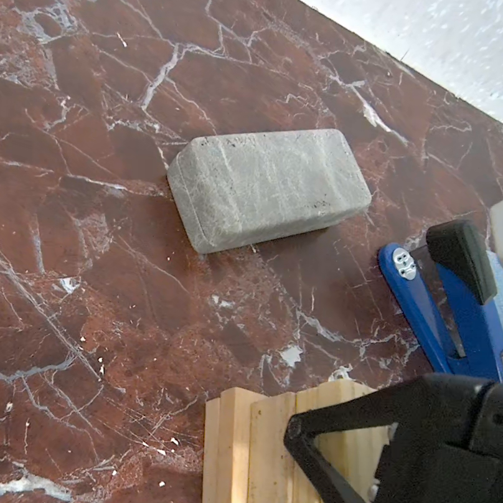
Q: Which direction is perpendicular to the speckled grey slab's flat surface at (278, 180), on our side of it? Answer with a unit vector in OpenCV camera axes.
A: x=0.64, y=-0.42, z=-0.64
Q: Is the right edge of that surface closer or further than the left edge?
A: Further
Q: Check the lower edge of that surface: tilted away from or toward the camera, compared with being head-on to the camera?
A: Toward
